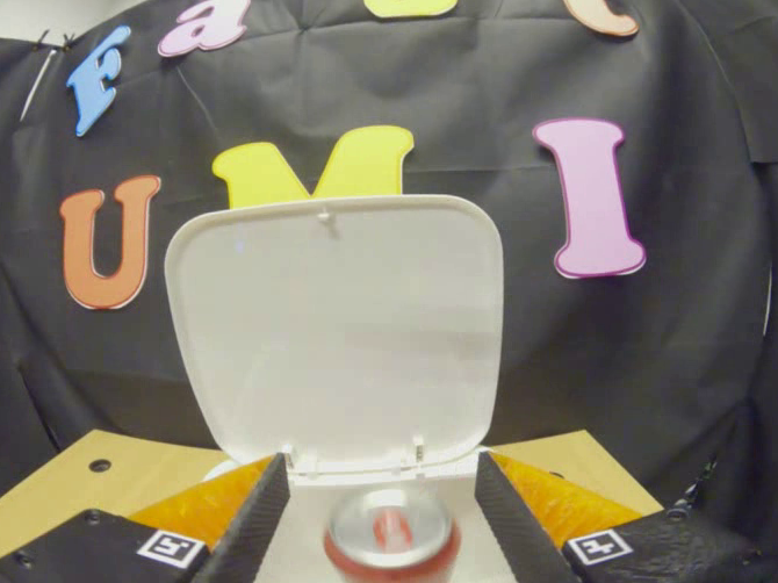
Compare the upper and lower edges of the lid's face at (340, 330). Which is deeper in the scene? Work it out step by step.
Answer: Normal (right, down, forward): (0.09, 0.18, -0.98)
Result: lower
